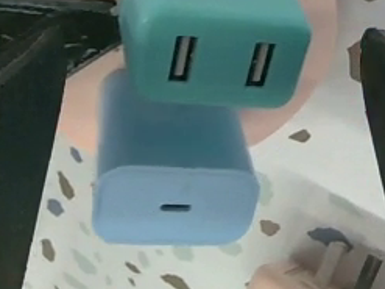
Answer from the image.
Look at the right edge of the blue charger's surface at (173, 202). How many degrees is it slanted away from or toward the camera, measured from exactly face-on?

8 degrees away from the camera

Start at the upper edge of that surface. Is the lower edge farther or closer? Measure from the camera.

farther

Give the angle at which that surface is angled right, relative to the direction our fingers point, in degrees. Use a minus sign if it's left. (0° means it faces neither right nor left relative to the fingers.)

10

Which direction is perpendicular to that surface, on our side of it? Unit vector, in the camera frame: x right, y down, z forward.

[0.12, 0.62, -0.77]

